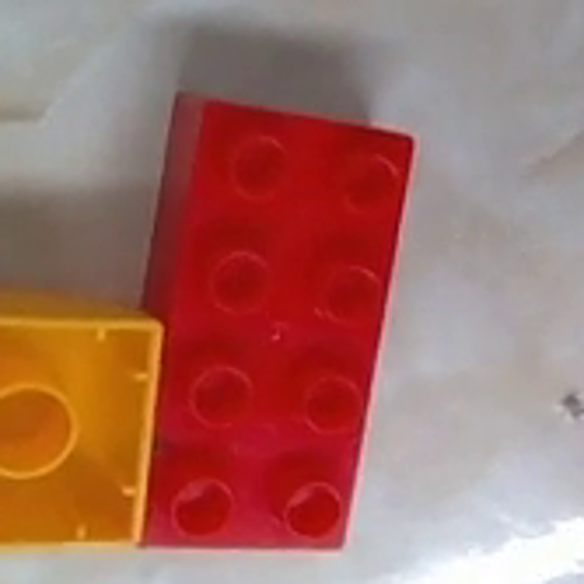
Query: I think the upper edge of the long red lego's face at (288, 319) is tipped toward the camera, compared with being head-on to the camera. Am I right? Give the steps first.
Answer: Normal (right, down, forward): [0.30, 0.18, -0.94]
Result: yes
